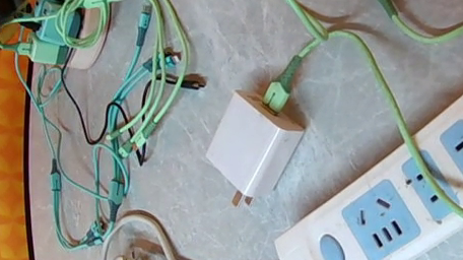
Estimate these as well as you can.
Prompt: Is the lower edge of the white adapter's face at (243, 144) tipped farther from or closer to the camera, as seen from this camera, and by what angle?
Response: closer to the camera by 1 deg

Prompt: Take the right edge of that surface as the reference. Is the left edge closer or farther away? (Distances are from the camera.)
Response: farther away

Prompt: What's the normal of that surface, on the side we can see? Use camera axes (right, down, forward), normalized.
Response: x=-0.69, y=-0.04, z=-0.72

